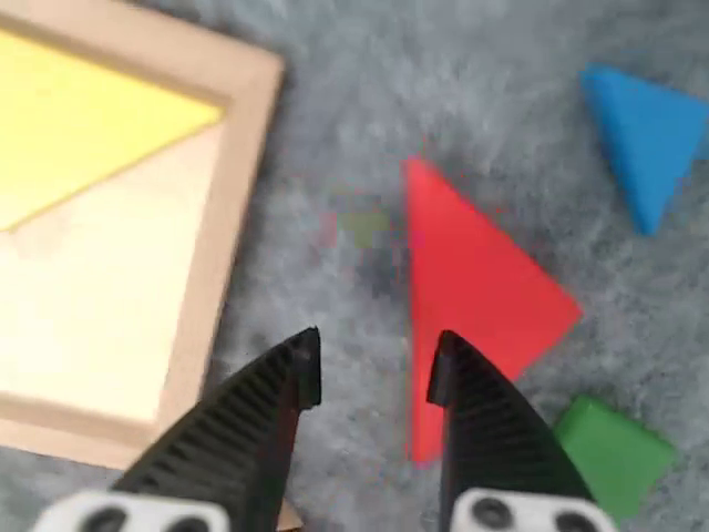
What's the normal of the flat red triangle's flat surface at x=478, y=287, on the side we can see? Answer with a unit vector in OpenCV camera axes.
[0.04, 0.31, -0.95]
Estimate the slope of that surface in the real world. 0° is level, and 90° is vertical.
2°
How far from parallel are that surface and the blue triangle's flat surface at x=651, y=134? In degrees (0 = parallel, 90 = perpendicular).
4°
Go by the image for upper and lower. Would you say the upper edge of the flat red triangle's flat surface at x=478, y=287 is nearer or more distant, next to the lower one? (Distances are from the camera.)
Nearer
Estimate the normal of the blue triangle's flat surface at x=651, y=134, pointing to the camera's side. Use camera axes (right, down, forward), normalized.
[0.10, 0.30, -0.95]
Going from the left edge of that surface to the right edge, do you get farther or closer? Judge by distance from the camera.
Farther
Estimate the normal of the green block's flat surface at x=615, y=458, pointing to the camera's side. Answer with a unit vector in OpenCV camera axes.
[0.03, 0.27, -0.96]
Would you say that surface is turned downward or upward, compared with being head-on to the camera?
Down
